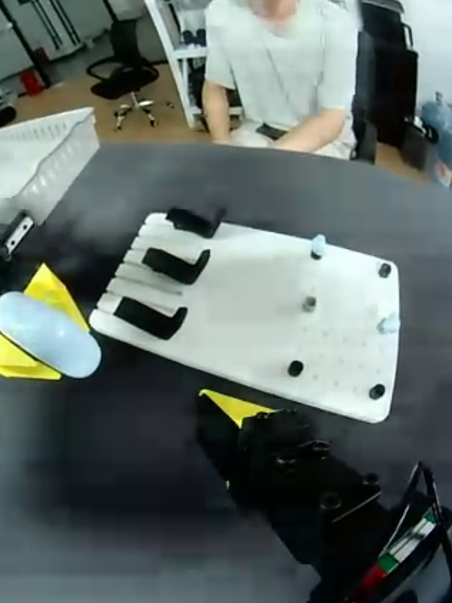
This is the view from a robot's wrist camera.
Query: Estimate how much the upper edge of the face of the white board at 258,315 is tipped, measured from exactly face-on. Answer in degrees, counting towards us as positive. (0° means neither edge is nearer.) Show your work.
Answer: Normal (right, down, forward): x=-0.03, y=-0.51, z=-0.86
Result: -28
